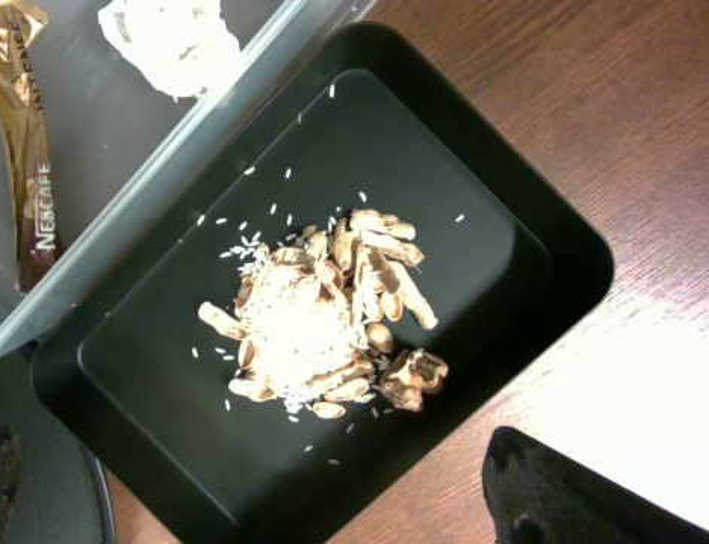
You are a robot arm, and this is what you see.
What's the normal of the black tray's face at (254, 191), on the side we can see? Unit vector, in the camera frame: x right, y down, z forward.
(0.10, 0.09, -0.99)

